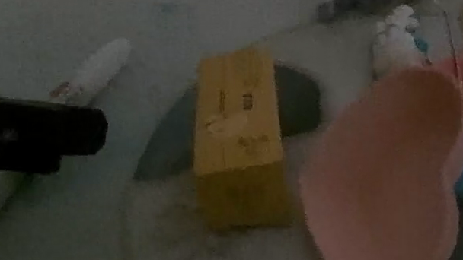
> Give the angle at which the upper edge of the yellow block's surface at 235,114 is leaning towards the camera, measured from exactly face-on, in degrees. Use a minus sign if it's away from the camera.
-50
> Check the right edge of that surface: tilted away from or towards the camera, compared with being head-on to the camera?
Towards
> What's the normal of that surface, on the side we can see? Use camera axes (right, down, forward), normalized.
[-0.20, -0.73, -0.65]
